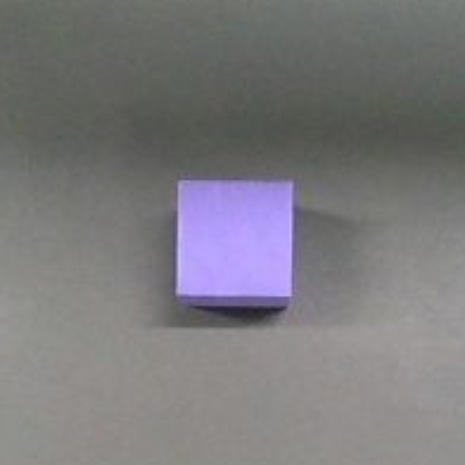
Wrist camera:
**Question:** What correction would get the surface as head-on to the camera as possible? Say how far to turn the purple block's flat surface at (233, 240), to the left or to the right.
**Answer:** turn it 4° to the right

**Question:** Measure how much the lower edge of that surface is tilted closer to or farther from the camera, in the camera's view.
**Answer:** 8° closer to the camera

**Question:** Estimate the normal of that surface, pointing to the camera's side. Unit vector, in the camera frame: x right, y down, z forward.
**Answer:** (-0.07, -0.14, -0.99)

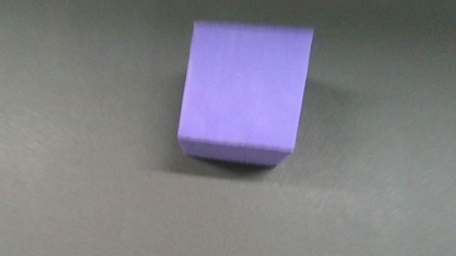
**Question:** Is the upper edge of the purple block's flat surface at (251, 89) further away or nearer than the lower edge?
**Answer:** further away

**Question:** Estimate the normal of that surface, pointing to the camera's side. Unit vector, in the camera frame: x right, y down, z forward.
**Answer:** (0.00, -0.20, -0.98)

